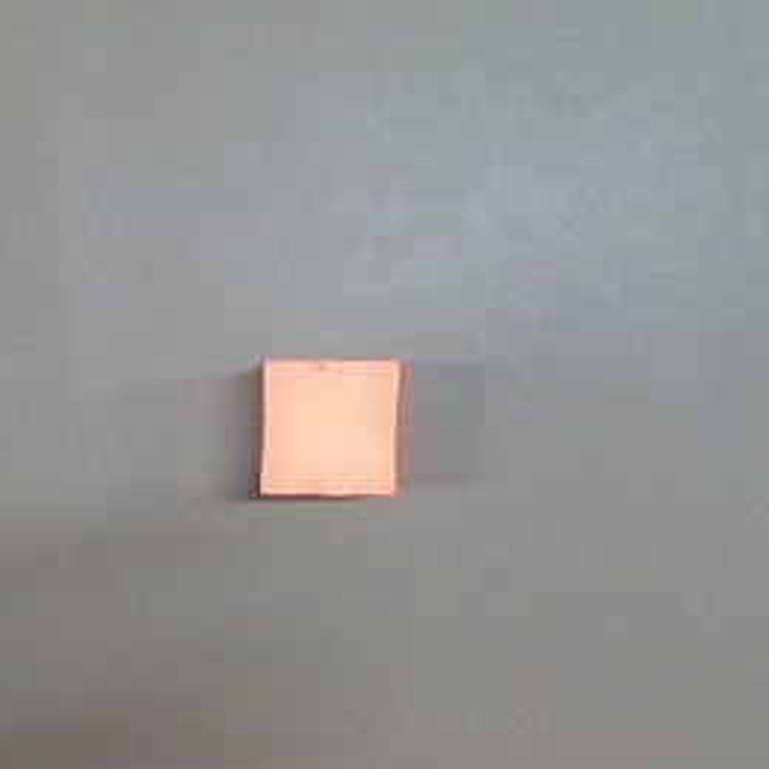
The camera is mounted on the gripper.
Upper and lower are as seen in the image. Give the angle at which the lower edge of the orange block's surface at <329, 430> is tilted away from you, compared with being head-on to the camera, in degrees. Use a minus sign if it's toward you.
-11

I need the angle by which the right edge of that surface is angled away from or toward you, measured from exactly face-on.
4° away from me

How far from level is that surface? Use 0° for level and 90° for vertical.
16°

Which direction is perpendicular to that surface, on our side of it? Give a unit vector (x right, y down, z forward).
[0.12, -0.23, -0.97]

